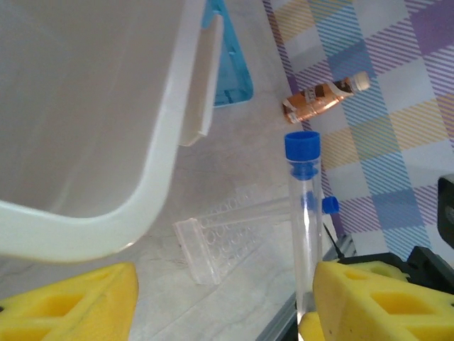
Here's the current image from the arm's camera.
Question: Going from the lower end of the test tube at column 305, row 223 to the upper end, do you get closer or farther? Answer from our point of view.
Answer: closer

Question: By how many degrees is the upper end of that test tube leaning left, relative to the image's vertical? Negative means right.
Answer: 0

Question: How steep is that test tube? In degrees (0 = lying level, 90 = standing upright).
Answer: 22°

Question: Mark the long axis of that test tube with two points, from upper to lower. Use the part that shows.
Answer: column 306, row 131 and column 304, row 324

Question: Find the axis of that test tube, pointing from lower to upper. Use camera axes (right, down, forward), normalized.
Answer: (-0.11, -0.92, -0.38)

